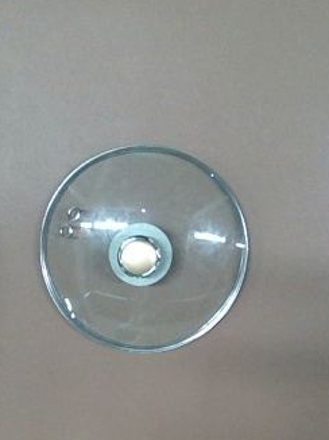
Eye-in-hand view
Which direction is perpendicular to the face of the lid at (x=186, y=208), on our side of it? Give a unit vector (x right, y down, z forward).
[0.00, 0.02, -1.00]
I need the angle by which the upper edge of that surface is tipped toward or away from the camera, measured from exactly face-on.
0 degrees
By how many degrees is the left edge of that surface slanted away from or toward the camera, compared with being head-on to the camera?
toward by 3 degrees
